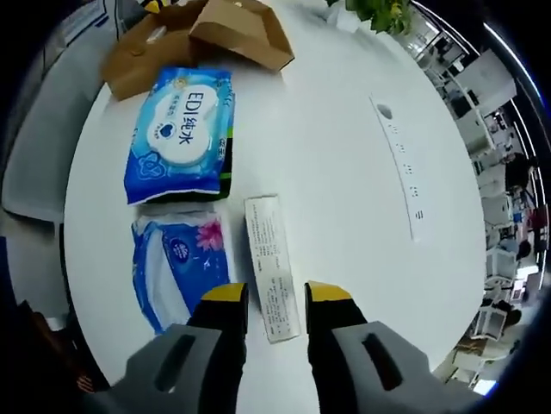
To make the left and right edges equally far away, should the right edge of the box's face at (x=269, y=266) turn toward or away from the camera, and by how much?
Turn it 12° toward the camera
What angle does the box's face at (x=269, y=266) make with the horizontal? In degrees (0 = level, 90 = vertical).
4°
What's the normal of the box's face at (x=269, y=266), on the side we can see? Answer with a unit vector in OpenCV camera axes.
(0.24, -0.21, -0.95)
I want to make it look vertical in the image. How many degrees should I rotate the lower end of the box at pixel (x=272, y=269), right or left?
Turn it 11° left
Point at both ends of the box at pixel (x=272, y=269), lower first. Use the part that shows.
(x=287, y=340) and (x=258, y=197)
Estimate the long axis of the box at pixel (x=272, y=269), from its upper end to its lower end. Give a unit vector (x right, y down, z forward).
(0.18, 0.97, -0.16)
